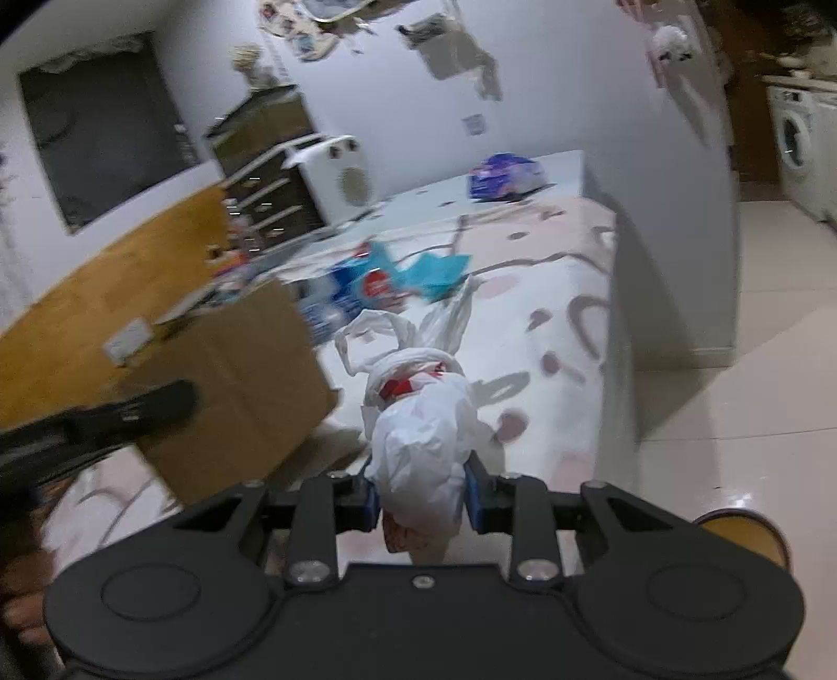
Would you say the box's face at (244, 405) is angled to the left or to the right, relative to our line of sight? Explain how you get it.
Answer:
Normal (right, down, forward): x=0.75, y=-0.04, z=-0.66
Result: to the right
